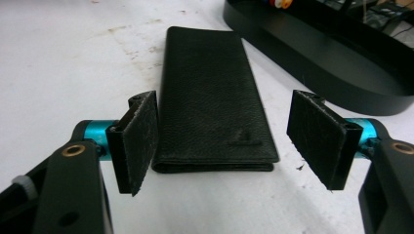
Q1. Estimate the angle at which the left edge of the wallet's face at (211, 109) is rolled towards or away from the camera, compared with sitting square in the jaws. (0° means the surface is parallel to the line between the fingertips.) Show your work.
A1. Normal (right, down, forward): x=0.12, y=-0.65, z=-0.75
Line between the fingertips: x=1.00, y=0.01, z=0.01
Result: Towards the camera by 6°

